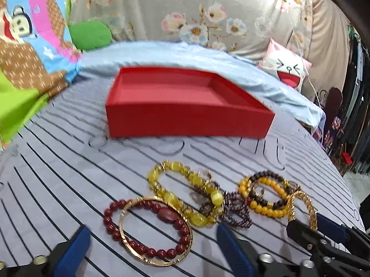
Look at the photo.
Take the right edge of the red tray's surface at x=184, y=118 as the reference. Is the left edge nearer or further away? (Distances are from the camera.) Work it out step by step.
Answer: Normal (right, down, forward): [0.23, 0.60, -0.77]
Result: nearer
